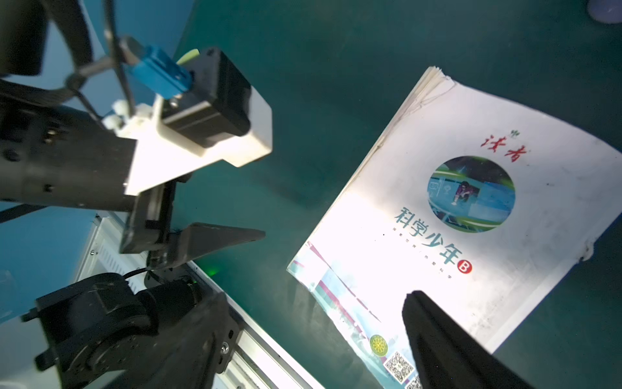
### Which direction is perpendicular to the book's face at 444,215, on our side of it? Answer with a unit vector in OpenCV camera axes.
[-0.37, -0.10, -0.93]

